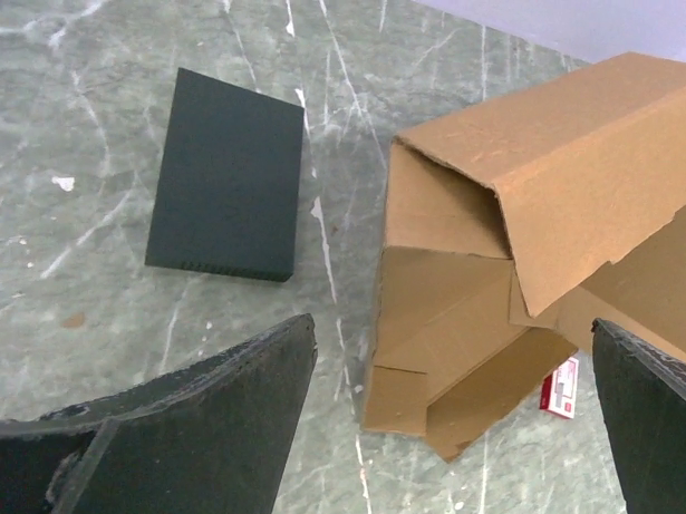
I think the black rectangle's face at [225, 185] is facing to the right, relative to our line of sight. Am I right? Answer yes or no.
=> Yes.
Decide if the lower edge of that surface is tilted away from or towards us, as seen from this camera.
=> Towards us.
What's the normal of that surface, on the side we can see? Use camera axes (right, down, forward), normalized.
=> [0.36, -0.30, -0.89]
